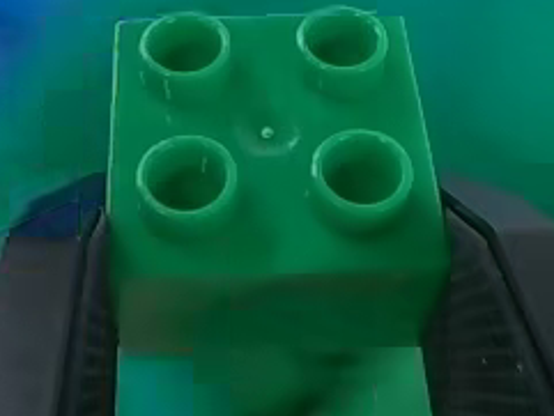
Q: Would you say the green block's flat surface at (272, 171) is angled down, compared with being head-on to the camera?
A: no
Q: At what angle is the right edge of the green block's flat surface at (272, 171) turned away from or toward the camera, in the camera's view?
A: 0 degrees
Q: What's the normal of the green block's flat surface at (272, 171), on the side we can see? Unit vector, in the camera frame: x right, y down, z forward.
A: [0.01, -0.49, -0.87]
